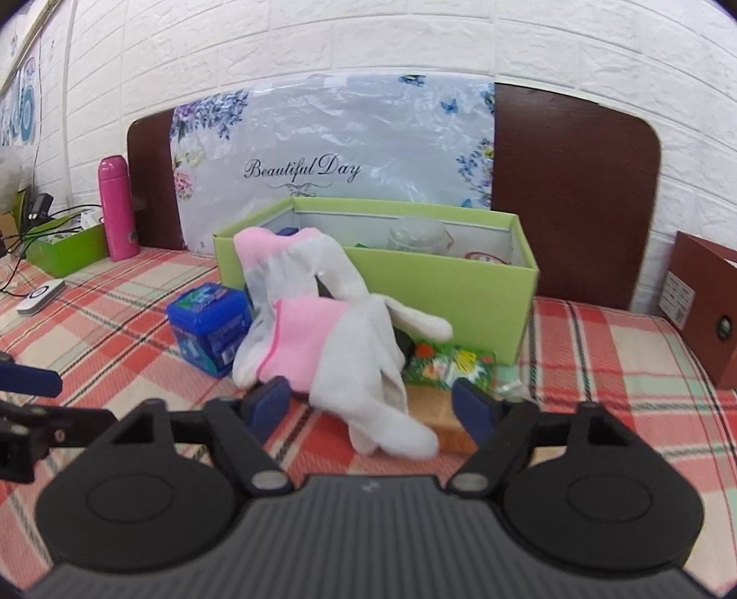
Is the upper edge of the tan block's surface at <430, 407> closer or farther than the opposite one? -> Farther
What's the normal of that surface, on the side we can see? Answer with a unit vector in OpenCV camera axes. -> [-0.08, -0.89, -0.44]
